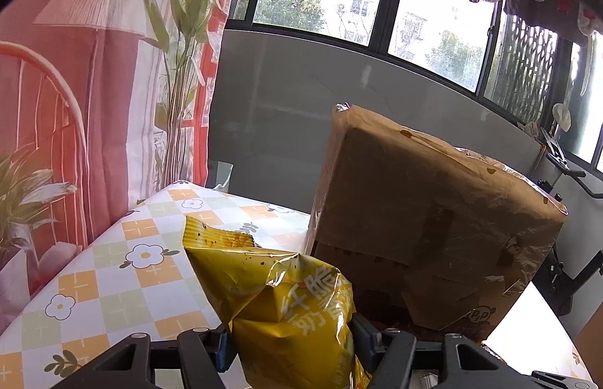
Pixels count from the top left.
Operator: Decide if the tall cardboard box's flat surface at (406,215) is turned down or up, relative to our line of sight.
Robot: Down
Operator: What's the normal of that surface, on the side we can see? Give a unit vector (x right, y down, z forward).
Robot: [-0.13, 0.36, -0.92]
